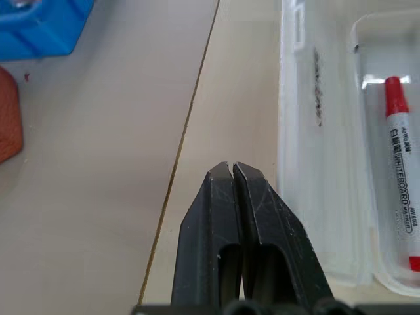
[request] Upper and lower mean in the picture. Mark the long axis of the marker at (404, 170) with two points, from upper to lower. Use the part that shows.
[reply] (394, 76) and (416, 271)
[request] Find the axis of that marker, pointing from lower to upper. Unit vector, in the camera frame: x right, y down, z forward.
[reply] (0.13, -0.94, 0.32)
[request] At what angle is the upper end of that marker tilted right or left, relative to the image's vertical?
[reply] 7 deg left
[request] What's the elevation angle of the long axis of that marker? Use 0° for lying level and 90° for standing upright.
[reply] 2 deg
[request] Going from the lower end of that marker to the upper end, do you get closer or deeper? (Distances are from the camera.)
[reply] deeper
